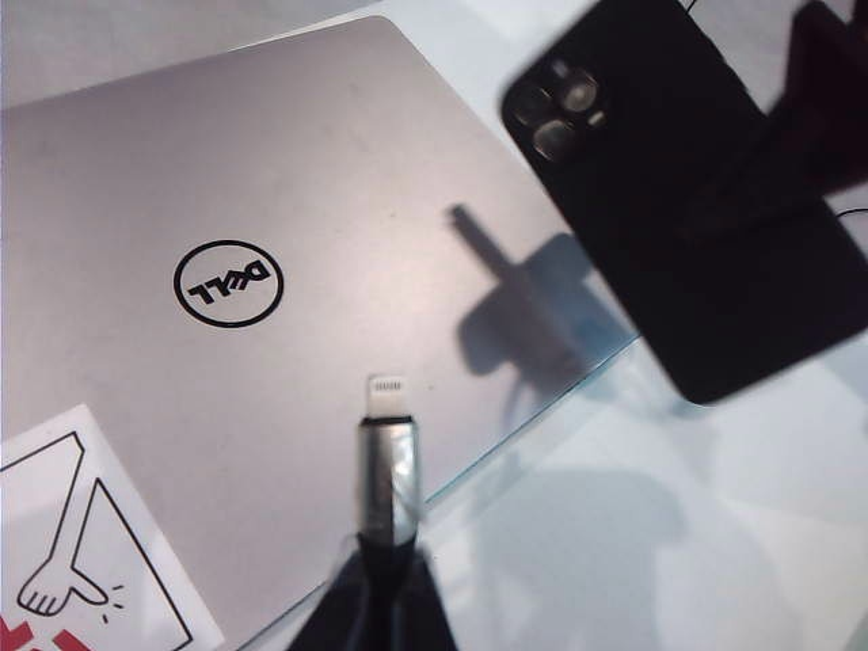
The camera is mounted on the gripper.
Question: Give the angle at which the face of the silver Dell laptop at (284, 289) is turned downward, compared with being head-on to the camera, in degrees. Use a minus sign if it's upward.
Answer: -31

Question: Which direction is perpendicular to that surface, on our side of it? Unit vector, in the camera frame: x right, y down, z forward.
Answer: (0.27, -0.47, -0.84)

